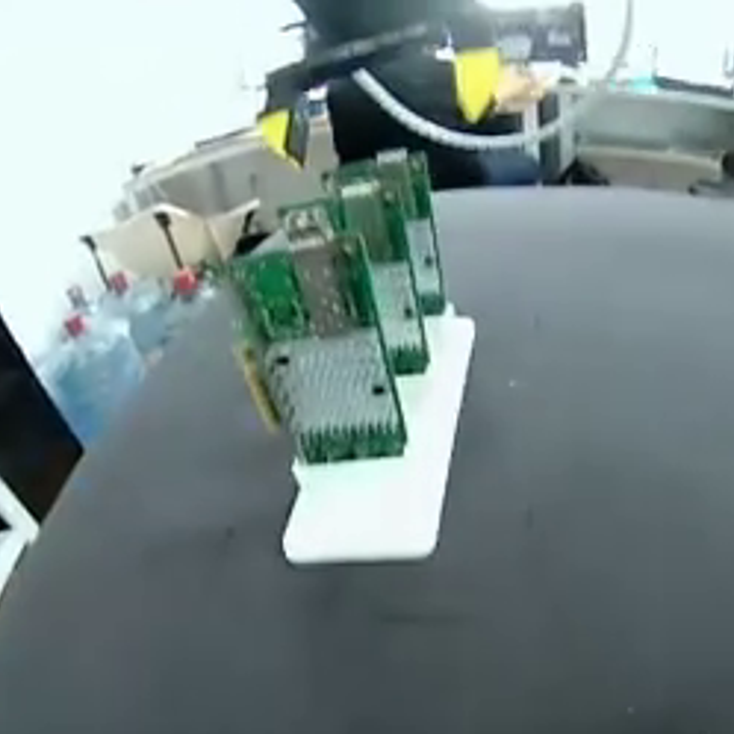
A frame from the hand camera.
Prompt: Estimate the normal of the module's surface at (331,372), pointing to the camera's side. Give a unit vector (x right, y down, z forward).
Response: (-0.15, 0.53, -0.84)

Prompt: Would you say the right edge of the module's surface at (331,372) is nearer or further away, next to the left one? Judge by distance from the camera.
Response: nearer

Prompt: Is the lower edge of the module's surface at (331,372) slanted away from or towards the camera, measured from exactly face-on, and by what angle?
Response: 33 deg away from the camera

